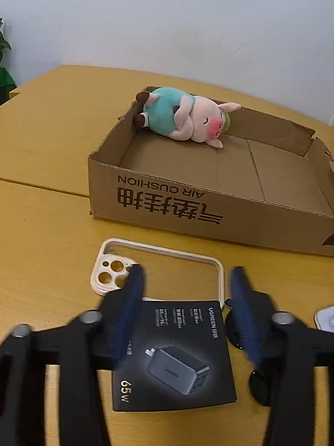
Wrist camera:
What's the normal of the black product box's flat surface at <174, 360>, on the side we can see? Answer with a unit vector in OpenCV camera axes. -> (0.16, -0.66, -0.73)
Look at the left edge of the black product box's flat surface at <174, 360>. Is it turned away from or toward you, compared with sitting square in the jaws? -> Toward me.
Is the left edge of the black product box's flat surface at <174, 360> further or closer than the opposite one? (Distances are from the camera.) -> Closer.
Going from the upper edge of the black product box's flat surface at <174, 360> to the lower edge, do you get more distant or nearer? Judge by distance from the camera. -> Nearer.
